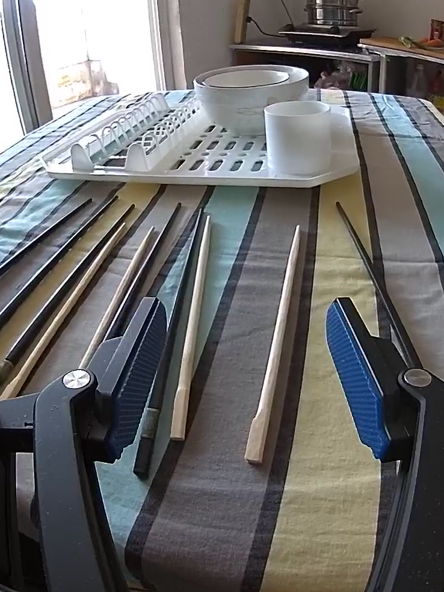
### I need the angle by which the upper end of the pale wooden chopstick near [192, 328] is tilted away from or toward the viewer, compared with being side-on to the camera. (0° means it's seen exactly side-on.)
Away from the viewer by 44°.

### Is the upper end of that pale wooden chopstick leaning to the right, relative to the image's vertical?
Yep.

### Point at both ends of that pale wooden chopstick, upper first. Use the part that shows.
[209, 216] and [177, 440]

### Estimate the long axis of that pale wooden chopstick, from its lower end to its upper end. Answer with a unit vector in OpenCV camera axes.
(0.06, -0.70, 0.71)

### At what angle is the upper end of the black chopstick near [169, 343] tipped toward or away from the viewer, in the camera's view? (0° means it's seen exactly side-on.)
Away from the viewer by 43°.

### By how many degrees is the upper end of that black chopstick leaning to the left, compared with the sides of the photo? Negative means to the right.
-13

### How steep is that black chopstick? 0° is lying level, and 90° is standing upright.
0°.

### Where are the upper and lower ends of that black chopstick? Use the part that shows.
[203, 207] and [139, 478]

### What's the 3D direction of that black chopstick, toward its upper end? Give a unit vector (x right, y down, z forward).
(0.09, -0.70, 0.71)

